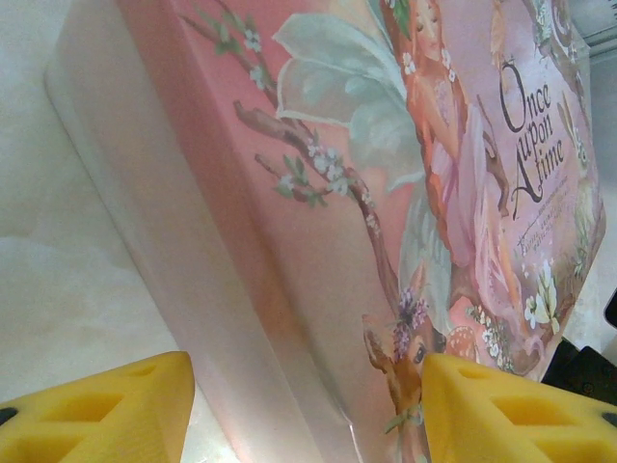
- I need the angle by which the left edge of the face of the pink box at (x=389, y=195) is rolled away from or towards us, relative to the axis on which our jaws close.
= 41 deg towards us
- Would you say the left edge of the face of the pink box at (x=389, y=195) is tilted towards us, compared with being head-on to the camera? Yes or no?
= yes
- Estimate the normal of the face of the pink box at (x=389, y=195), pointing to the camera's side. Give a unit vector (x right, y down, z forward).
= [0.66, -0.05, -0.75]
